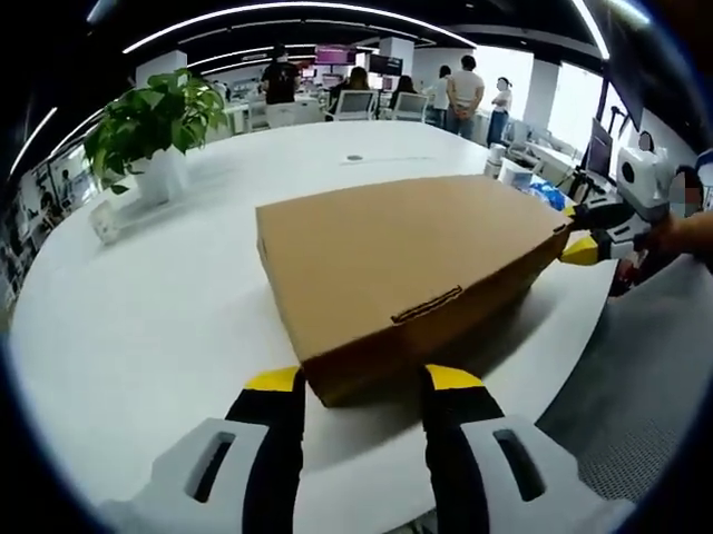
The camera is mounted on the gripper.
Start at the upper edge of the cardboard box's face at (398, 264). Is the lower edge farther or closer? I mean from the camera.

closer

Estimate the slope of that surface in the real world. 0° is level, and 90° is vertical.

4°

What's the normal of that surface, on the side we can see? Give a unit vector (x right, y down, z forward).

[-0.01, -0.75, -0.66]

